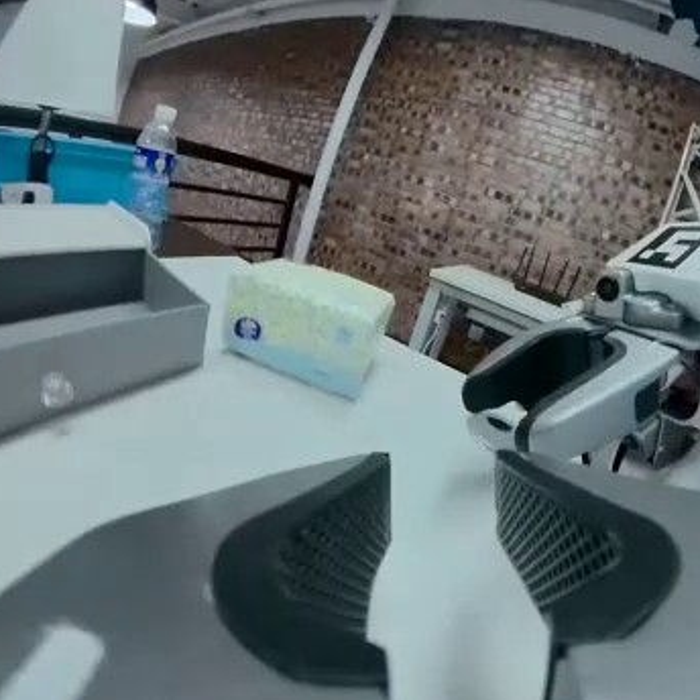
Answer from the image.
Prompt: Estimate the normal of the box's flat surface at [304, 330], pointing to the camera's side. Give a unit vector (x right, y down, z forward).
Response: x=-0.28, y=0.40, z=-0.87

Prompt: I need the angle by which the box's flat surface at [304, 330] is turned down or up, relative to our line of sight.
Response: 22 deg down

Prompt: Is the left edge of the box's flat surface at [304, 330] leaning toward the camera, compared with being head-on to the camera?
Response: no

